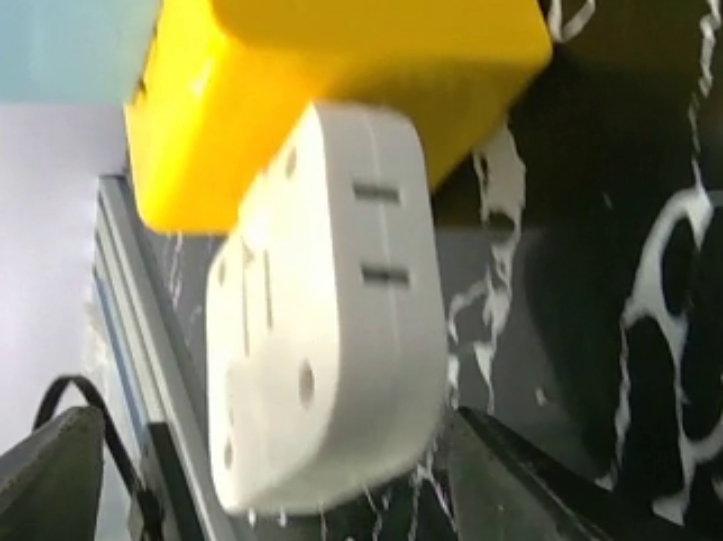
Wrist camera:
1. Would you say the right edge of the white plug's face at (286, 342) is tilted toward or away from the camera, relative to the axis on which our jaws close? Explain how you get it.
Normal (right, down, forward): (-0.90, -0.08, -0.43)
Line between the fingertips: (1.00, -0.01, 0.09)
Result: Toward the camera
